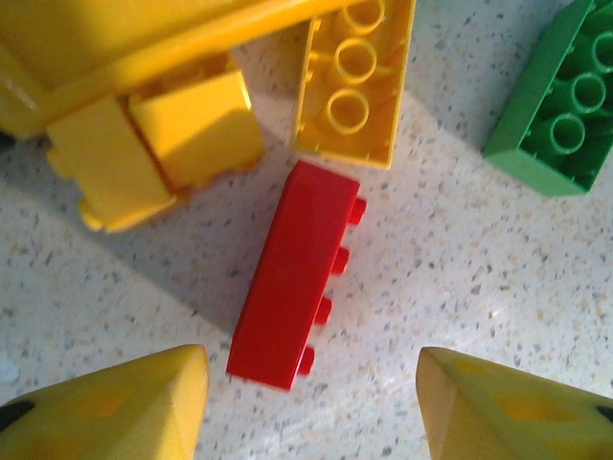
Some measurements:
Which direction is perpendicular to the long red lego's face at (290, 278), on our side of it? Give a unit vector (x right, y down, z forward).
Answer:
[0.05, 0.02, -1.00]
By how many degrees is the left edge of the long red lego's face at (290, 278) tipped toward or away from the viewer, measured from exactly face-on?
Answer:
toward by 1 deg
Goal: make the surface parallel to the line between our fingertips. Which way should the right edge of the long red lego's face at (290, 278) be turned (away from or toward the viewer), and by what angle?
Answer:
turn it toward the viewer by 4 deg
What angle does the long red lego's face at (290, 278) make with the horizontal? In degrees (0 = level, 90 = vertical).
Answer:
4 deg
